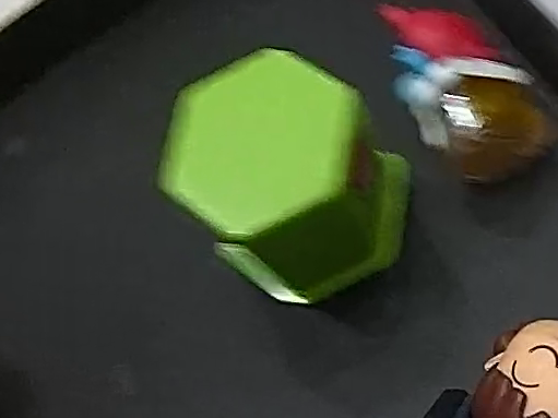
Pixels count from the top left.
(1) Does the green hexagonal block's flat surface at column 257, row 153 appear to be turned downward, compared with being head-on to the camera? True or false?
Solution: false
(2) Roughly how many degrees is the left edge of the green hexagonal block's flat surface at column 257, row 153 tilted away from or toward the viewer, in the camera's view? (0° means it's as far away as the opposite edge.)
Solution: 23 deg away
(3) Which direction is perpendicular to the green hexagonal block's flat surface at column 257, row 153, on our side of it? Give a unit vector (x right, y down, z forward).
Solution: x=-0.33, y=-0.39, z=-0.86
